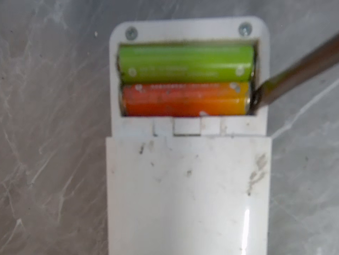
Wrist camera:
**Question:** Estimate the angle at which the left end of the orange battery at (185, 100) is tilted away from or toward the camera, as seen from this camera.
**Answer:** 6 deg away

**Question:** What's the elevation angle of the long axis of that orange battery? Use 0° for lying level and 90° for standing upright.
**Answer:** 13 deg

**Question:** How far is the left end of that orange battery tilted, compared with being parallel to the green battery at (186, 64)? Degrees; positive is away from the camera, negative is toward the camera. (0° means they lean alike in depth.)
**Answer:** 0

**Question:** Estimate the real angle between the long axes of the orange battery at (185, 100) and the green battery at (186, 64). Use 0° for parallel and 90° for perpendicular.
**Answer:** 2 deg

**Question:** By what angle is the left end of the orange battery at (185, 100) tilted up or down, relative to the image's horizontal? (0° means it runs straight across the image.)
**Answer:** 0 deg

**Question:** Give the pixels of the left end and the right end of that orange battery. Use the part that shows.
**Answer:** (120, 100) and (250, 100)

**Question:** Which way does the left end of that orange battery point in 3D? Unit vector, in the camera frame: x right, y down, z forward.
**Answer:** [-0.99, 0.01, 0.16]

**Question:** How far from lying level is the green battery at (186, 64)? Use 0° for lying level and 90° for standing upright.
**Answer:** 13 deg

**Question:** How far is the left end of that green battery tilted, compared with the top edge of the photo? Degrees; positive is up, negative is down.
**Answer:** 1

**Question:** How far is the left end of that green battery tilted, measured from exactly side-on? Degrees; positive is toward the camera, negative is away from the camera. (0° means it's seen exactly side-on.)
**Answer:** -7

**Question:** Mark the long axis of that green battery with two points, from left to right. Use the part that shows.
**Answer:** (118, 63) and (254, 65)

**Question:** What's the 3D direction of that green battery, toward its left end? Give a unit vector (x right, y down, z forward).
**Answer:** [-0.99, -0.03, 0.17]

